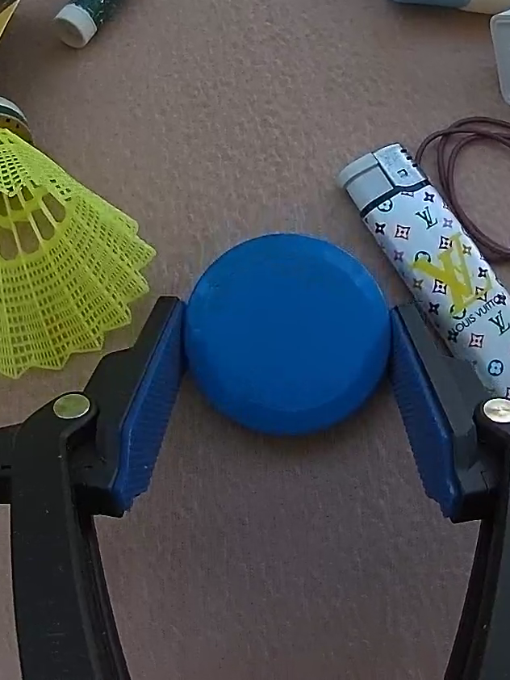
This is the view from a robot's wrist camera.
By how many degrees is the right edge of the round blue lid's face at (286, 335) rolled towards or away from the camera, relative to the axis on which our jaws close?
Towards the camera by 1°
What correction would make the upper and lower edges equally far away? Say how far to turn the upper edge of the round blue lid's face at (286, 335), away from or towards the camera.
Turn it towards the camera by 3°
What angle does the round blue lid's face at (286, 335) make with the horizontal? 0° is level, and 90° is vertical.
9°
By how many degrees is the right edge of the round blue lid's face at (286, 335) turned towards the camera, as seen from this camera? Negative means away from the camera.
1
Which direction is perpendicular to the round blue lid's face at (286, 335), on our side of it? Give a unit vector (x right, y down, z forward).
[-0.07, -0.04, -1.00]
